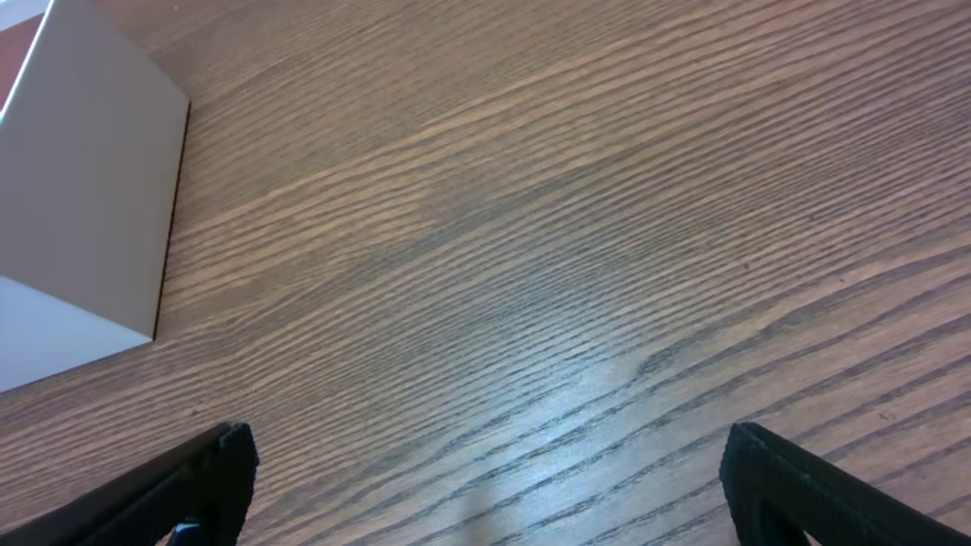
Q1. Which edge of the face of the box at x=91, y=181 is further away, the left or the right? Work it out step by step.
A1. Normal (right, down, forward): (0.95, -0.31, -0.08)
Result: the right edge

